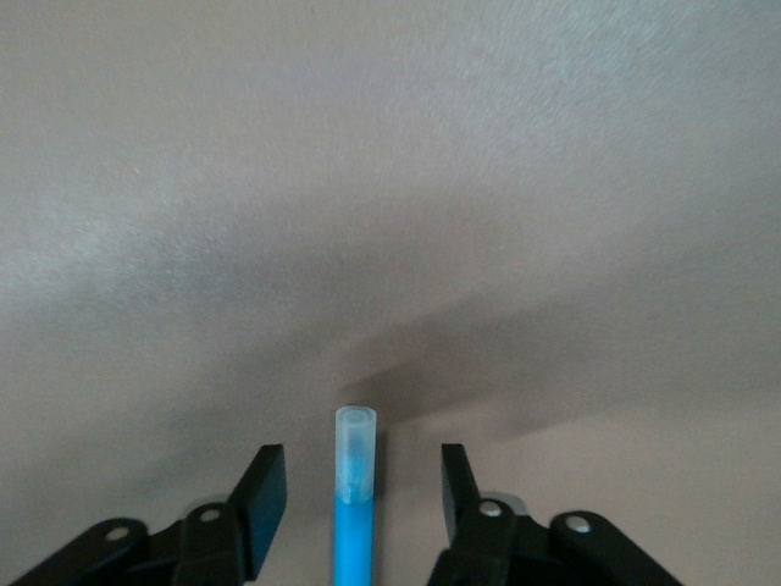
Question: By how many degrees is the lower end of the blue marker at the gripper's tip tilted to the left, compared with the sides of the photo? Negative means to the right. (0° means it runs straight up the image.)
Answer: 2

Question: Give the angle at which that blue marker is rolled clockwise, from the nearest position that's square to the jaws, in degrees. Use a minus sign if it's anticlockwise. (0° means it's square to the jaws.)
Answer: 3

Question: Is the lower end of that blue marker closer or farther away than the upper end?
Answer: Farther away

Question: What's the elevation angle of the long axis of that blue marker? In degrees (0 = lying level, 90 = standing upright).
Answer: 3 degrees

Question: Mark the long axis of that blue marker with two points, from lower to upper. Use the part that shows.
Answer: (351, 585) and (356, 407)

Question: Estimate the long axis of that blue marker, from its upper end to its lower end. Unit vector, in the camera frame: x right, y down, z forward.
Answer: [-0.04, 0.98, 0.21]

